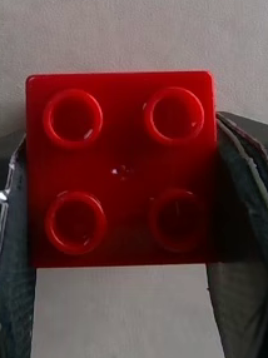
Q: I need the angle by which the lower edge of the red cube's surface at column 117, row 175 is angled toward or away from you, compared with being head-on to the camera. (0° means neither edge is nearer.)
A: 7 deg away from me.
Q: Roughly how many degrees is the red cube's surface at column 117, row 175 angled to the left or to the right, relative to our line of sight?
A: 2 deg to the right.
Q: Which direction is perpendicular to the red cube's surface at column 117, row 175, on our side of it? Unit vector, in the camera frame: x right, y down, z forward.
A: [0.06, 0.13, -0.99]
